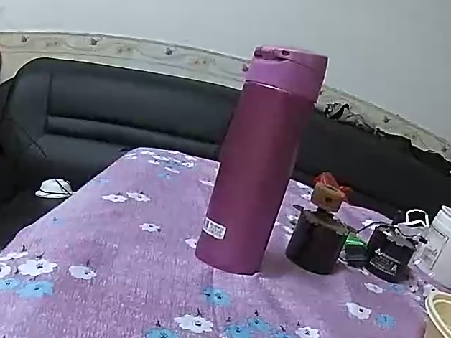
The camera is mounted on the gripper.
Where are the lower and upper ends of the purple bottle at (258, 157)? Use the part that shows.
(227, 272) and (287, 44)
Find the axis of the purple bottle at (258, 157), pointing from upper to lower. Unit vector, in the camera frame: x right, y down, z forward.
[-0.23, 0.97, 0.12]
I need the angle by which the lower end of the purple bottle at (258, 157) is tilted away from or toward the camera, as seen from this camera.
5 degrees away
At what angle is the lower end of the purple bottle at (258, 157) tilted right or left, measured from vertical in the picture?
15 degrees left
